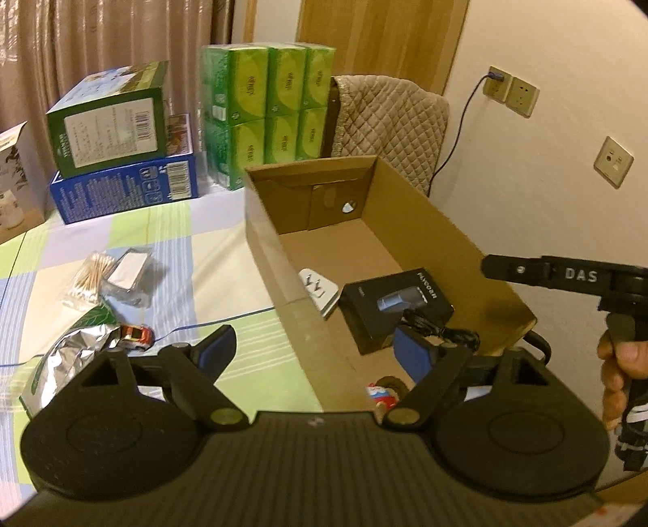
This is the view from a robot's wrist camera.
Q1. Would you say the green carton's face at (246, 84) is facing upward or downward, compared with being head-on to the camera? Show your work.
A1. Normal (right, down, forward): (0.67, 0.58, -0.46)
Result: downward

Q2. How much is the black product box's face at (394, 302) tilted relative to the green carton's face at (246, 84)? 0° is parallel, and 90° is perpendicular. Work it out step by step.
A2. Normal (right, down, forward): (0.16, -0.67, -0.73)
Other normal: (0.67, 0.58, -0.46)
Result: 87 deg

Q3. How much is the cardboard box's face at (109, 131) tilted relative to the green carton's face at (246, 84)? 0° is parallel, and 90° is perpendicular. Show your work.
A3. Normal (right, down, forward): (0.40, 0.72, -0.57)
Other normal: (0.67, 0.58, -0.46)
Result: 19 deg

